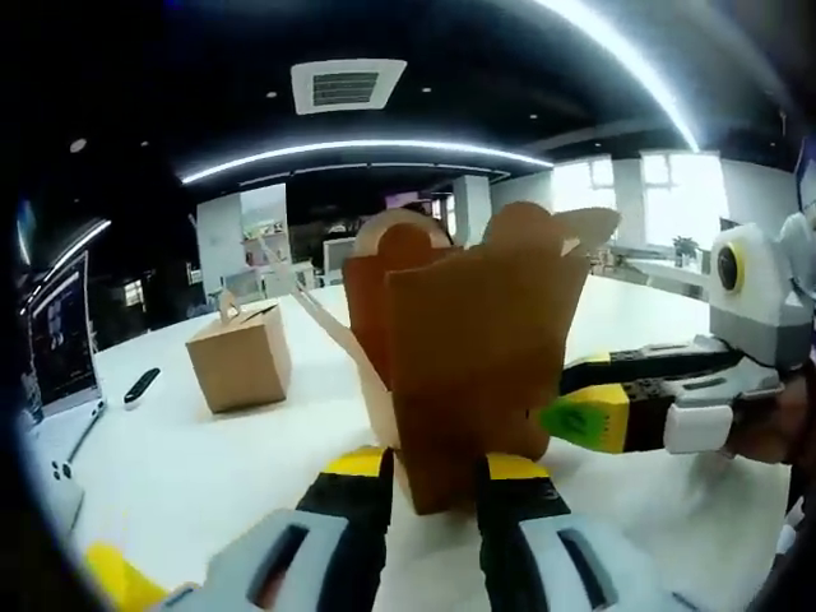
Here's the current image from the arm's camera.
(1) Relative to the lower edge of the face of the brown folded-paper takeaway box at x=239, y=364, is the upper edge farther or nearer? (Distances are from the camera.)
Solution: Nearer.
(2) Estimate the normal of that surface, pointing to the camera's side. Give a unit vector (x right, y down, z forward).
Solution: x=0.34, y=0.19, z=-0.92
